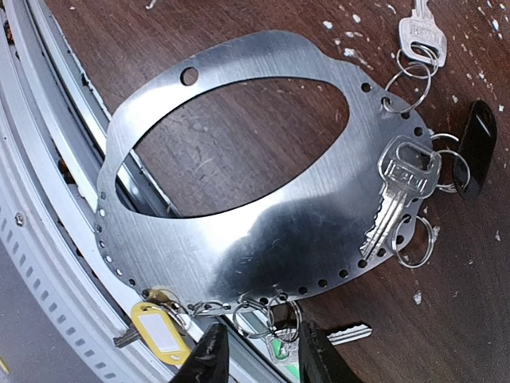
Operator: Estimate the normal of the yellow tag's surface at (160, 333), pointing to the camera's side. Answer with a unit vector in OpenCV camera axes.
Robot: x=0.02, y=0.24, z=-0.97
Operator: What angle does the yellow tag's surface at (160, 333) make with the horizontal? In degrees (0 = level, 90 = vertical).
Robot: 11 degrees
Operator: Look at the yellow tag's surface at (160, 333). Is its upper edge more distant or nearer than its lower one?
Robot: nearer
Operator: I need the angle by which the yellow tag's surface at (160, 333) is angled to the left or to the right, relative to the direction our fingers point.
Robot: to the right by 2 degrees
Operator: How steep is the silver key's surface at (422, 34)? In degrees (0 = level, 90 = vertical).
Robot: 3 degrees
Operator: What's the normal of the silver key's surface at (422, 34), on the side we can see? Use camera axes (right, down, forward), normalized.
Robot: x=-0.11, y=0.15, z=-0.98
